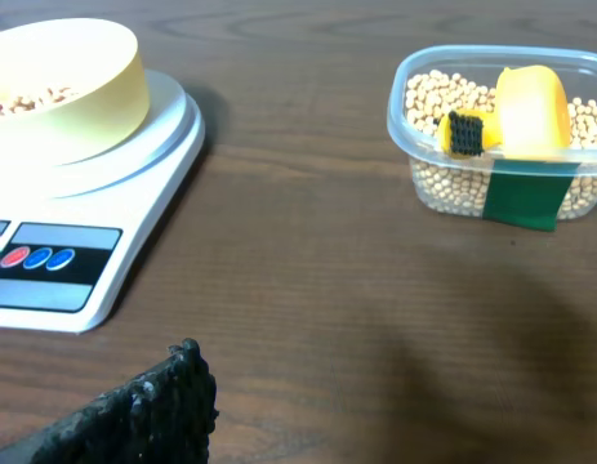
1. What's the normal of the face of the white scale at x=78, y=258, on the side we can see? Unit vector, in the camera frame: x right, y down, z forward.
x=-0.20, y=-0.56, z=-0.80
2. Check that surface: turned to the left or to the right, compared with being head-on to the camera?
left
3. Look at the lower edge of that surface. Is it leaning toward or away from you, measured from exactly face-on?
toward
